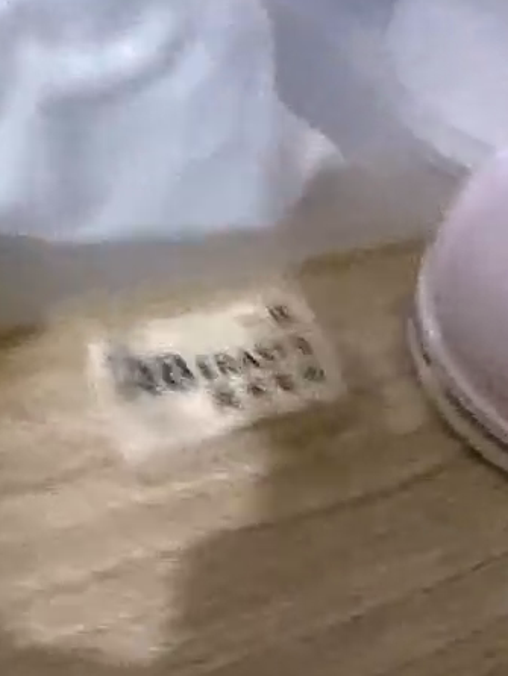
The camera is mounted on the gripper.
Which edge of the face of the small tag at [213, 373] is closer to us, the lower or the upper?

lower

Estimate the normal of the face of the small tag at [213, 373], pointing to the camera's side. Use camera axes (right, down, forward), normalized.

x=0.15, y=-0.58, z=-0.80

